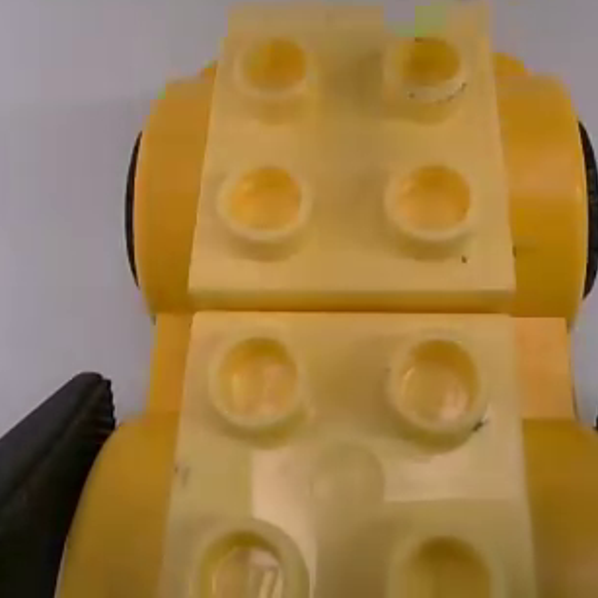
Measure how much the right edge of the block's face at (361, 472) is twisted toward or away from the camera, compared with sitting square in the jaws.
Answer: 1 degree toward.
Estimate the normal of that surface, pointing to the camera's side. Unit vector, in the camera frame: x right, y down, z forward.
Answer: (-0.07, -0.30, -0.95)
